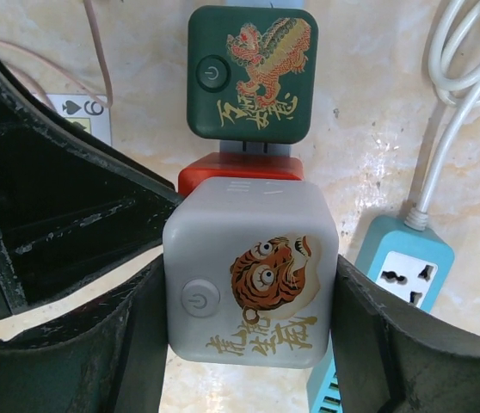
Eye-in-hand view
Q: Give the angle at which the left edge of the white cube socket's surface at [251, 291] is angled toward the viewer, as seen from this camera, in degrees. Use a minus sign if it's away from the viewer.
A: -3
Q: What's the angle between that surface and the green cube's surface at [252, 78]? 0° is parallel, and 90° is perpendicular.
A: 3°
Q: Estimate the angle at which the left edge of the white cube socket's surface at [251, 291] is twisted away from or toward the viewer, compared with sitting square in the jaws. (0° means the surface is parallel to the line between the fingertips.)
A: away from the viewer by 1°
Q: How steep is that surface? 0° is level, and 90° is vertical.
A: 3°
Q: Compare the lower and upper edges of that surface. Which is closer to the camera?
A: the upper edge
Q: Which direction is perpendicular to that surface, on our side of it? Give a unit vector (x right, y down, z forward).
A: (-0.07, 0.23, -0.97)
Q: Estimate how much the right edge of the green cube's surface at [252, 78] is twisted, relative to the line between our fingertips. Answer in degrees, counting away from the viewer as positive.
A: -4
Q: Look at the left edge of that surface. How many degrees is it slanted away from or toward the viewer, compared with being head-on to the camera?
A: away from the viewer by 5°
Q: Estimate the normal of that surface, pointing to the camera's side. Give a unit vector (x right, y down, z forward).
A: (-0.12, 0.24, -0.96)
